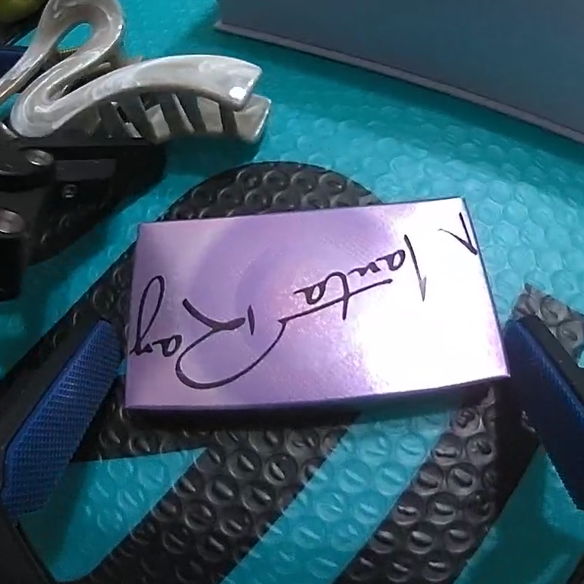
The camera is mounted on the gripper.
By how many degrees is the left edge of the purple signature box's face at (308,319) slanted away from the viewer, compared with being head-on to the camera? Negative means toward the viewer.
2
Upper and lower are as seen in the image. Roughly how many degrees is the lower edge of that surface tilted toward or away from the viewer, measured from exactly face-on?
toward by 19 degrees
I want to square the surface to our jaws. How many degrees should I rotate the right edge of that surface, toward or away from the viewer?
turn it away from the viewer by 2 degrees
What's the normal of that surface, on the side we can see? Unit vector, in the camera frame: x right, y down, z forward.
x=-0.06, y=-0.38, z=-0.92
